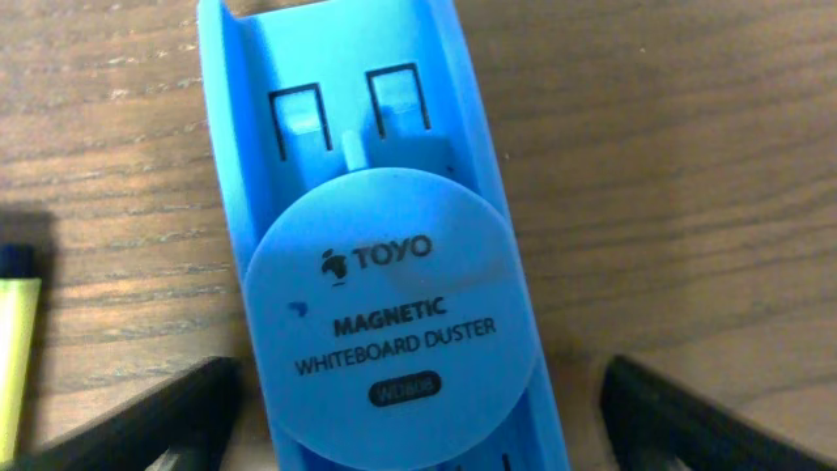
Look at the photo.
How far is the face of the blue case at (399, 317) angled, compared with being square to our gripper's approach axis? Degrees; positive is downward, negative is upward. -28
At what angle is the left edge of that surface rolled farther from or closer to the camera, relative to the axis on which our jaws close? closer to the camera by 2°
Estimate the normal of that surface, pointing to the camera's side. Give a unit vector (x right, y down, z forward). [0.04, -0.06, -1.00]
